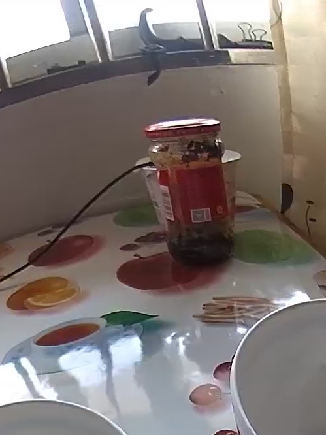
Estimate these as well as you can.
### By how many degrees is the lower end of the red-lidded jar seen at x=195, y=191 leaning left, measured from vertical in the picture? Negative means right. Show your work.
Ends: lower x=204, y=264; upper x=184, y=119
Result: -8

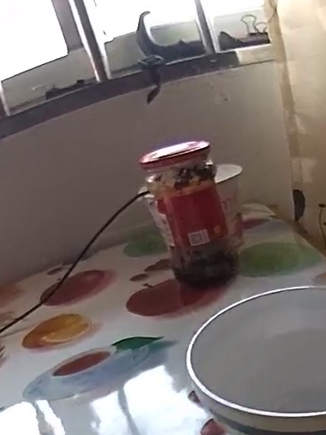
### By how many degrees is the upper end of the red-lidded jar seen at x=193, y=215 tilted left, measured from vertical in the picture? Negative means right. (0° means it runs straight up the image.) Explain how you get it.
Ends: upper x=169, y=145; lower x=215, y=285
Result: 18

